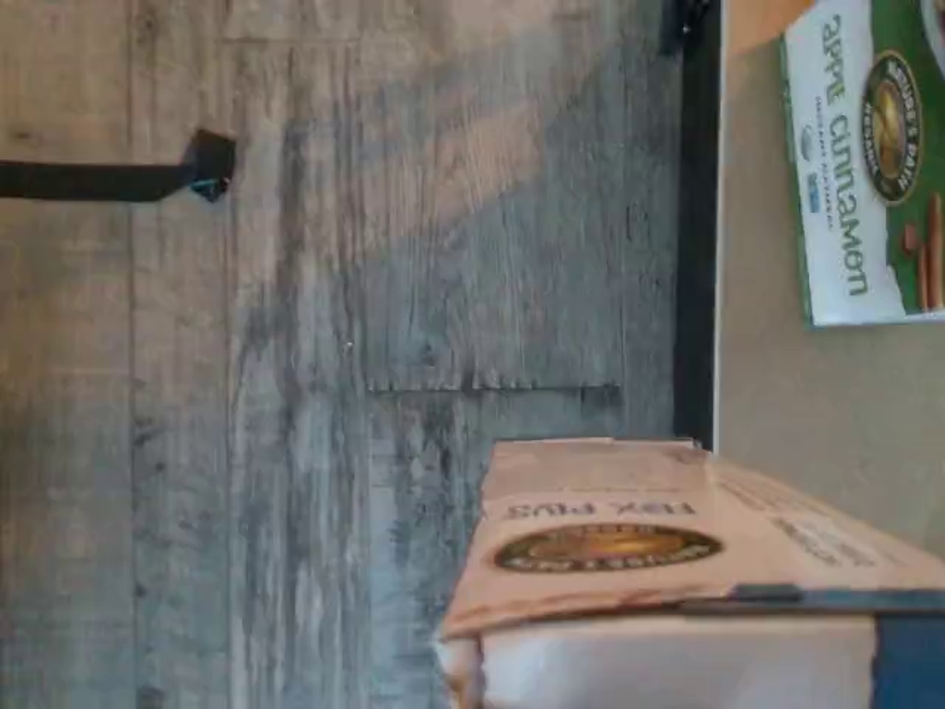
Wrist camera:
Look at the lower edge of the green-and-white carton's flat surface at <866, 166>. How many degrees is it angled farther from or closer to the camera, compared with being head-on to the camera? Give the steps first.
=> Normal (right, down, forward): [-0.99, 0.11, -0.06]
Result: 7° farther from the camera.
